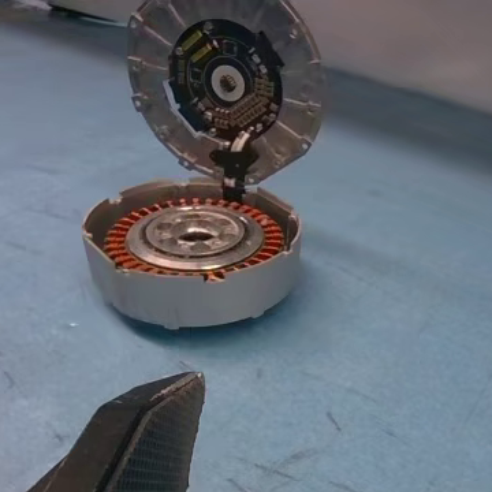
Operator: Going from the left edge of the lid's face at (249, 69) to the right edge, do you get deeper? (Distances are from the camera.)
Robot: No.
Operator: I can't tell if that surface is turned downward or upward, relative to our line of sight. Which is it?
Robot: Downward.
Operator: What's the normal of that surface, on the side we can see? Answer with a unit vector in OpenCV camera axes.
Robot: x=-0.26, y=0.50, z=-0.83
